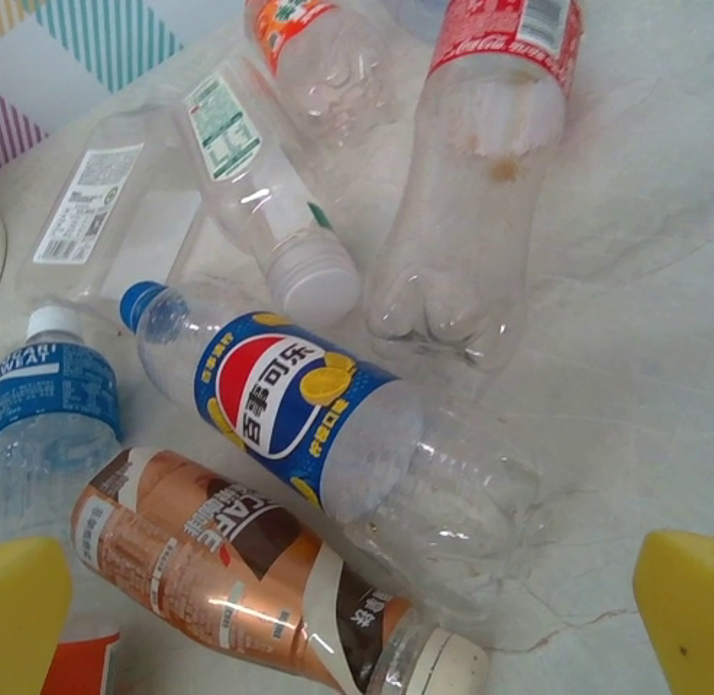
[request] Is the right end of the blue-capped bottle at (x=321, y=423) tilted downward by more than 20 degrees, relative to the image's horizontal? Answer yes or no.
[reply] Yes
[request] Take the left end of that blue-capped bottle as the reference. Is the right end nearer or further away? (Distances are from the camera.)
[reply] Nearer
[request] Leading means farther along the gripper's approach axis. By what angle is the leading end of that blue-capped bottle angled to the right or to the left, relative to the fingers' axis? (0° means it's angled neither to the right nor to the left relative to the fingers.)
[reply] To the left by 45 degrees
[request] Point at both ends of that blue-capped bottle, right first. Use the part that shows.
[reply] (x=519, y=560) and (x=130, y=289)
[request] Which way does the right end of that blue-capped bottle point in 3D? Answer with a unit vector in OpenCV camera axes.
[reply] (0.72, 0.40, -0.57)
